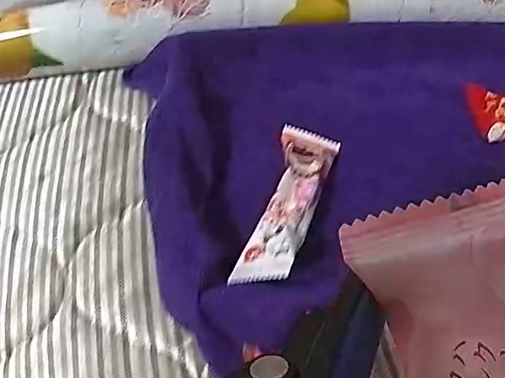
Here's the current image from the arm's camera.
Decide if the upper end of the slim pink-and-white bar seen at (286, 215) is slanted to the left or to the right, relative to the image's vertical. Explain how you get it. Ends: upper (323, 136); lower (252, 294)
Result: Right
